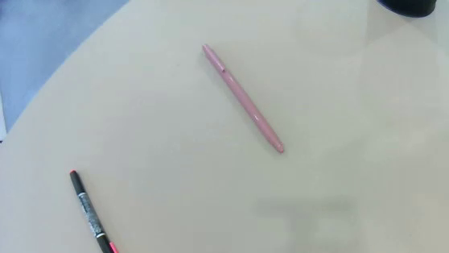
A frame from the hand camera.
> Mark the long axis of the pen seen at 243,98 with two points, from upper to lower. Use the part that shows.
203,45 and 282,152
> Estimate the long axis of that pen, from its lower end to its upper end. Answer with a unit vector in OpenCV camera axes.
(-0.51, -0.75, 0.42)
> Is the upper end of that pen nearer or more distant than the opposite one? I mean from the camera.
more distant
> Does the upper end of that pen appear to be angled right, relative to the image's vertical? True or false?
false
